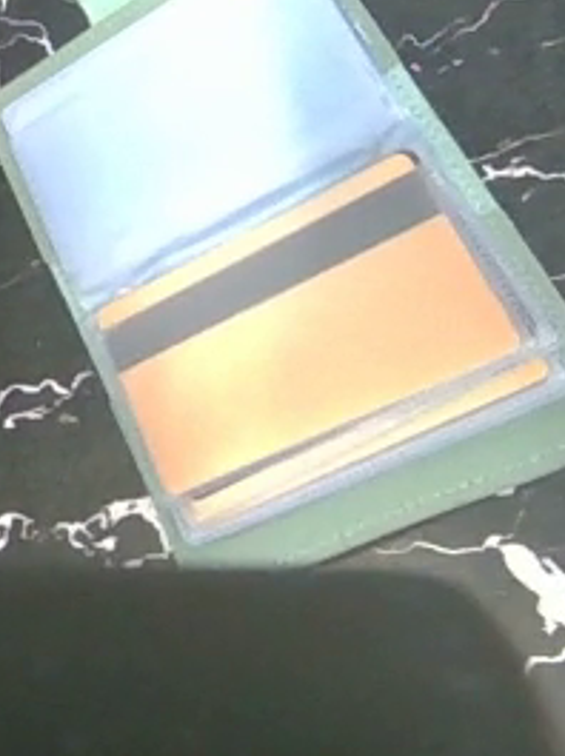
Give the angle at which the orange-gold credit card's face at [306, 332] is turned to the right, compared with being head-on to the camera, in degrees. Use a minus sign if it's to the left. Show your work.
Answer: Normal (right, down, forward): [-0.31, -0.19, -0.93]
Result: -18
